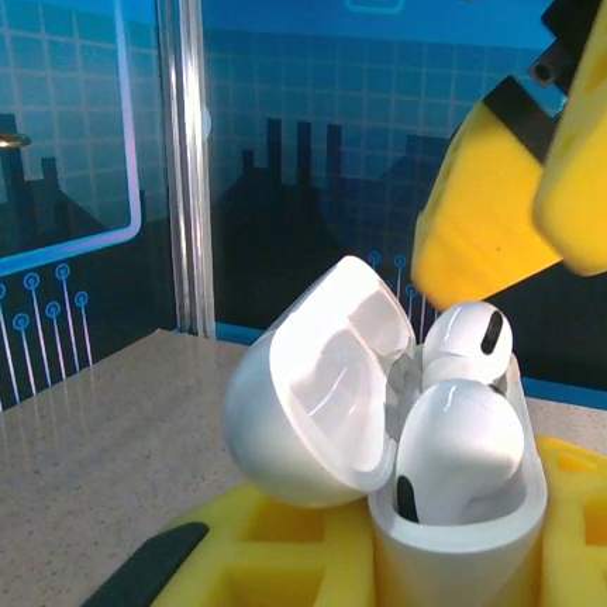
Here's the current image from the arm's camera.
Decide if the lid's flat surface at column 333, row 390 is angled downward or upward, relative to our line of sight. Upward.
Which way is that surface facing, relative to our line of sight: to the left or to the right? To the right.
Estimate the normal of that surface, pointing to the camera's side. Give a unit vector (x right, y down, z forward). [0.69, -0.60, -0.41]
